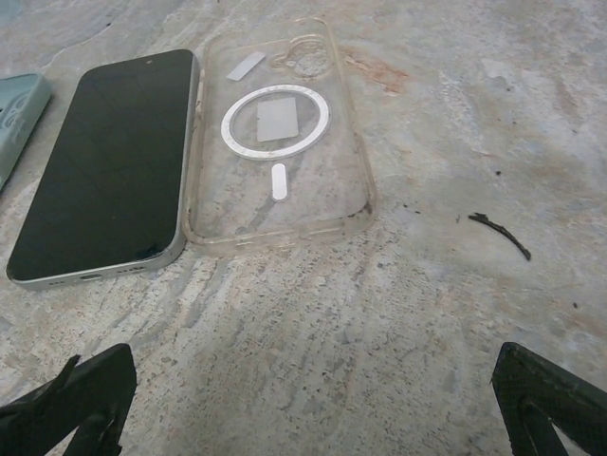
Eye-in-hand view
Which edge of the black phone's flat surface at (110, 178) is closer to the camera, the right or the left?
Right
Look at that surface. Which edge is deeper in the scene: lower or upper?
Upper
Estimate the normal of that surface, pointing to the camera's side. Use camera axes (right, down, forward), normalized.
(-0.13, -0.55, -0.83)
